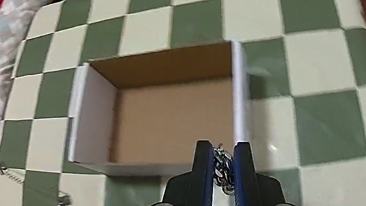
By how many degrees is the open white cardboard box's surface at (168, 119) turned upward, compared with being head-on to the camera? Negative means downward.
19

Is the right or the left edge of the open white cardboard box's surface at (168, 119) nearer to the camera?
the right edge

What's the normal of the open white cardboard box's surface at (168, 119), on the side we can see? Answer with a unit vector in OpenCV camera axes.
x=-0.33, y=-0.35, z=-0.88

